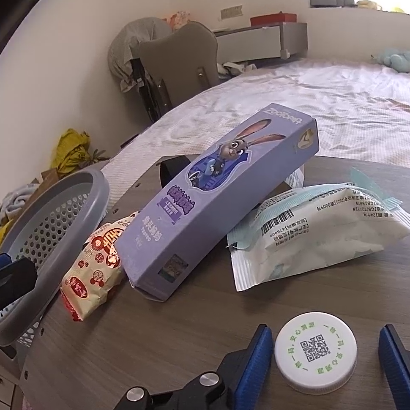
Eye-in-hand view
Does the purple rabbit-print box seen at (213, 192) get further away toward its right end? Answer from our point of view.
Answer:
Yes.
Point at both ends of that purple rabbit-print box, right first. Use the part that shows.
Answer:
(311, 115) and (130, 283)
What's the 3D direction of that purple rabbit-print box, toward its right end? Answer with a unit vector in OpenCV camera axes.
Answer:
[0.73, -0.68, 0.08]
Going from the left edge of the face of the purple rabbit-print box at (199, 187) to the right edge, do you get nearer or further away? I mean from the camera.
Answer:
Nearer.
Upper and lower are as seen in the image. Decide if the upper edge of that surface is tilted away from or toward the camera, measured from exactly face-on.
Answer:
Away from the camera.
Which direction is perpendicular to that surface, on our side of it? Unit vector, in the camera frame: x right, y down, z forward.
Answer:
[-0.44, -0.57, -0.69]
